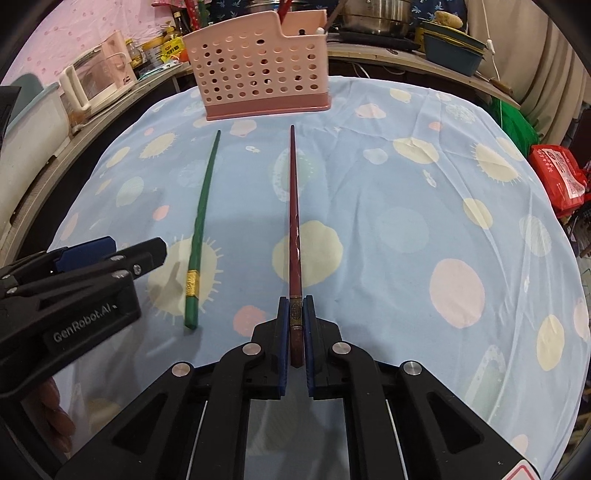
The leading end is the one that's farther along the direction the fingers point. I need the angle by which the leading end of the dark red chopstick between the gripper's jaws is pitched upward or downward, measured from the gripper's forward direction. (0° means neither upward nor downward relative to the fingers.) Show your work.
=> Ends: upper 292,125; lower 297,367
Axis, lower to upper (right, down, forward): [-0.02, -0.80, 0.59]
Fingers: [0.00, -0.22, 0.98]
Result: Upward by 41 deg
